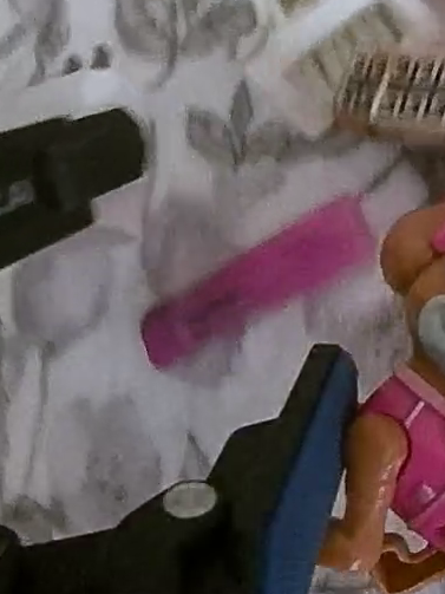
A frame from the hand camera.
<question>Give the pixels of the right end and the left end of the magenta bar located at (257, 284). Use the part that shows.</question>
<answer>(372, 218) and (143, 351)</answer>
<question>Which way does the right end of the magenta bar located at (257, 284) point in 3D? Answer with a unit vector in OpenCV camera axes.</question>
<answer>(0.75, -0.44, -0.50)</answer>
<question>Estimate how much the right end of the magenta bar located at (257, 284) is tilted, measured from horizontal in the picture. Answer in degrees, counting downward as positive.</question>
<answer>-30</answer>
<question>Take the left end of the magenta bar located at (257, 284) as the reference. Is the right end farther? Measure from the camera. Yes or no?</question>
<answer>no</answer>
